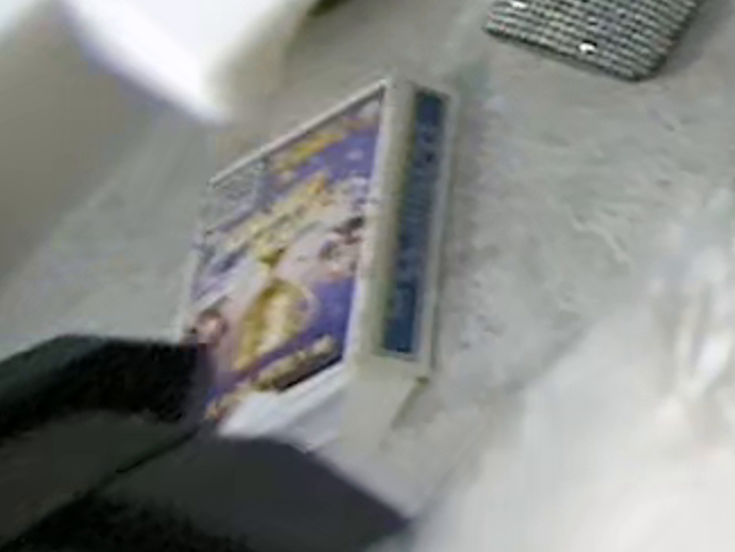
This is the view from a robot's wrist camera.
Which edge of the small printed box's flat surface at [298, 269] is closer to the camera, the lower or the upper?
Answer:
Lower.
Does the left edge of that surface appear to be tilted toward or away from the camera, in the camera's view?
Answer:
Away.
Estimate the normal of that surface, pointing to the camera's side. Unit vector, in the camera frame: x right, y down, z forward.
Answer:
(-0.77, -0.35, -0.52)
